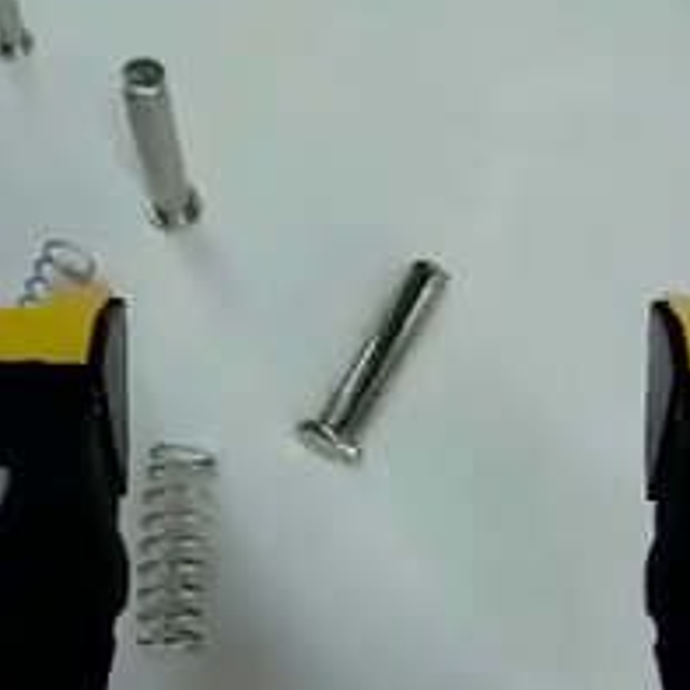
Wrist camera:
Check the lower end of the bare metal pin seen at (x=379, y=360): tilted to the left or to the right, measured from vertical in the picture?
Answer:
To the left.
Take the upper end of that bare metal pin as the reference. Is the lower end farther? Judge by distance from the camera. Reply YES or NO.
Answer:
NO
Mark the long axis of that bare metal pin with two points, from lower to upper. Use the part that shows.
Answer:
(x=321, y=452) and (x=434, y=265)
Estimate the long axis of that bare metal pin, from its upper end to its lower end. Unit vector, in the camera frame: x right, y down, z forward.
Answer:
[-0.50, 0.83, -0.24]
